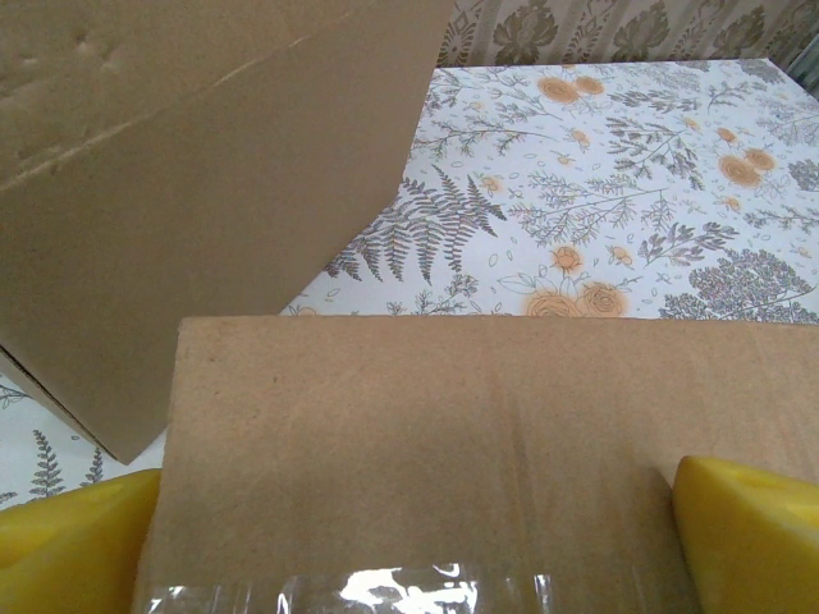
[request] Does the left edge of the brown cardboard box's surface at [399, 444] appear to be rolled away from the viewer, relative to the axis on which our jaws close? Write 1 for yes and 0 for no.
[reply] 0
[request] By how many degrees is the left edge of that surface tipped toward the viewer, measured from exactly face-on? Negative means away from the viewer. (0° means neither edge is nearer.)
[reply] 7
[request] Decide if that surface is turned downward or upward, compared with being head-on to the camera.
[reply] Up.
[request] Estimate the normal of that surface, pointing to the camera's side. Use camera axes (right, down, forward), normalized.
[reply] x=0.14, y=-0.56, z=-0.82
